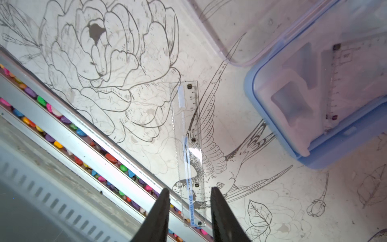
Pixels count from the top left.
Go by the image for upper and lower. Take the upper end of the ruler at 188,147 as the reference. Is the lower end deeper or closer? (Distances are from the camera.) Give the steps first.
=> Ends: lower 194,226; upper 183,81
Axis, upper to lower (right, down, forward): (0.07, 0.96, 0.27)
Result: Deeper.
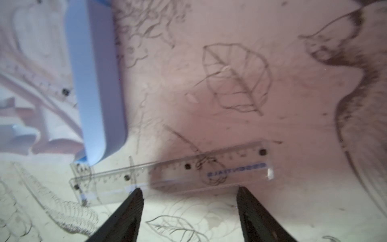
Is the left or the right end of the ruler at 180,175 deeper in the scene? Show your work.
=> Ends: left 67,193; right 274,160
Axis, right to left (right, down, forward): (-0.96, 0.21, 0.17)
Result: Left.
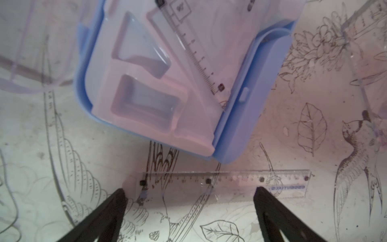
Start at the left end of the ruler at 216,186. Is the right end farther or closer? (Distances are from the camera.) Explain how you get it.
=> Ends: right 314,181; left 134,189
Axis, left to right (right, down, forward): (0.97, 0.07, 0.25)
Result: Farther.
